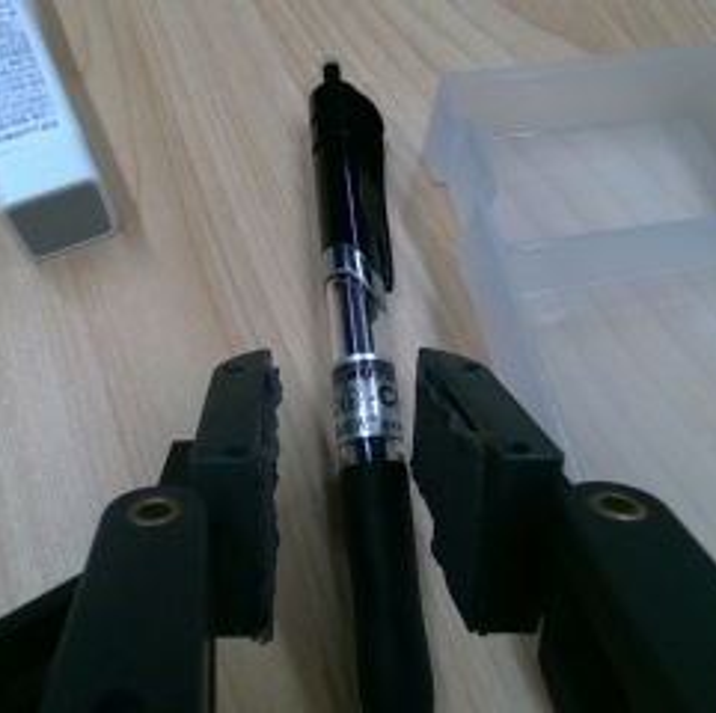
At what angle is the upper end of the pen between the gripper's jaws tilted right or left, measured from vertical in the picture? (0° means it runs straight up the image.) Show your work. Ends: upper [341, 62]; lower [392, 711]
Result: 4 degrees left
